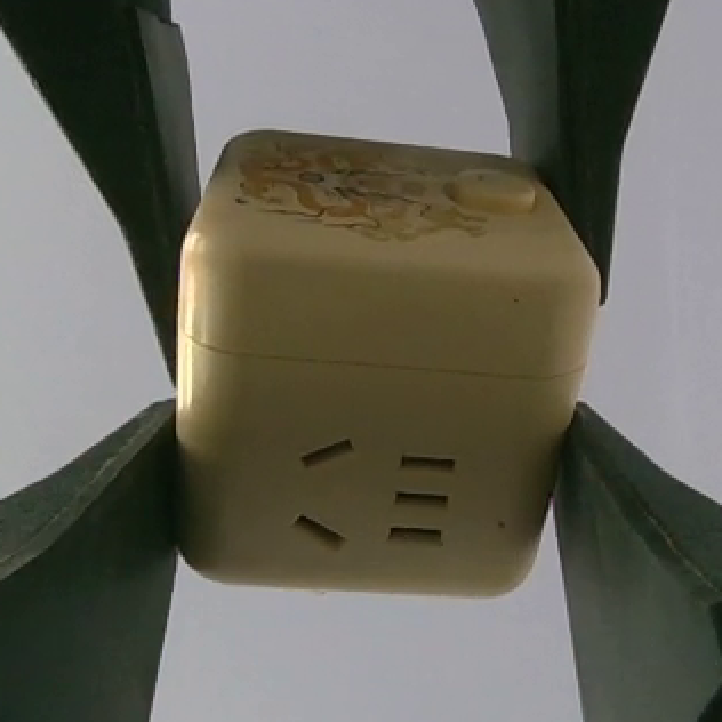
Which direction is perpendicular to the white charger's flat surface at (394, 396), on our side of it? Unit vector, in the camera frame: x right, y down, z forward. x=0.03, y=0.44, z=-0.90
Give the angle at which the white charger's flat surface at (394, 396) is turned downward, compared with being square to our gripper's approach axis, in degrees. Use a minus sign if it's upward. -27
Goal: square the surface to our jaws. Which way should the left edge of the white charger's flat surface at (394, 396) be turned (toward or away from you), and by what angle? Turn it 4° away from me.
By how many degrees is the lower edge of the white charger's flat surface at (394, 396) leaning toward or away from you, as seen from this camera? 28° away.
